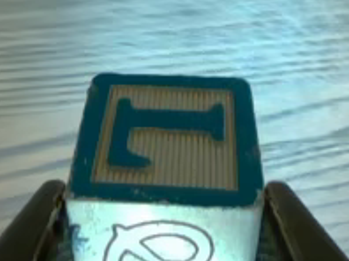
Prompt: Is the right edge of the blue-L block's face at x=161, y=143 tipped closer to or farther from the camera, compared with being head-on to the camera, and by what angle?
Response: 2 degrees farther

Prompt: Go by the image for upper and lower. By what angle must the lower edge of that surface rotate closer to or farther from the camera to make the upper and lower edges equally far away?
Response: Turn it 42 degrees farther from the camera

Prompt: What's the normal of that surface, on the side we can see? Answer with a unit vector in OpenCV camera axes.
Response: [0.04, -0.69, -0.72]

